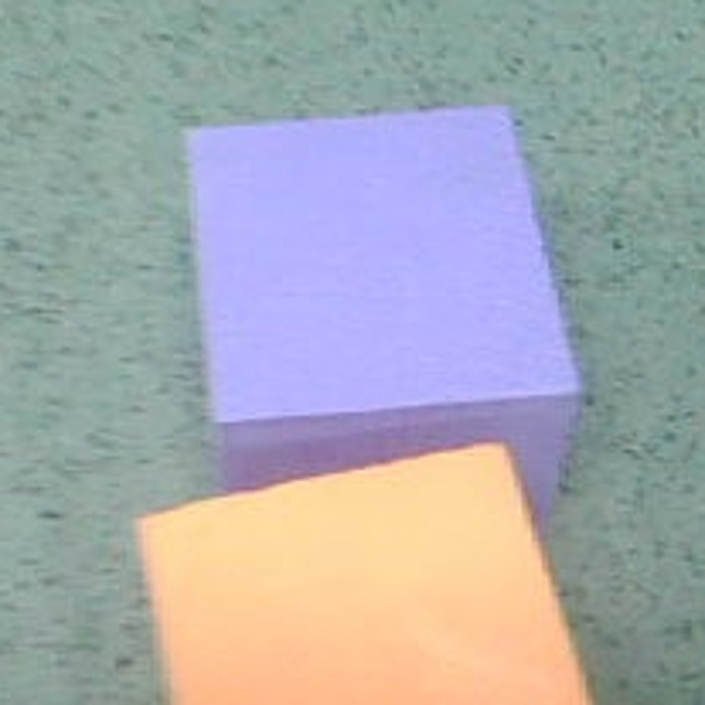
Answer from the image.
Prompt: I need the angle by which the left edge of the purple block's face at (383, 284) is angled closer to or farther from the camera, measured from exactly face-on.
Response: closer by 2 deg

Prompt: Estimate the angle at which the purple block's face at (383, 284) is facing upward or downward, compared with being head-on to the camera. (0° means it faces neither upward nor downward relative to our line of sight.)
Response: up by 32 deg

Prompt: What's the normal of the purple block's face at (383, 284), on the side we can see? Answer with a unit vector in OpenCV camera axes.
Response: [0.01, -0.49, -0.87]

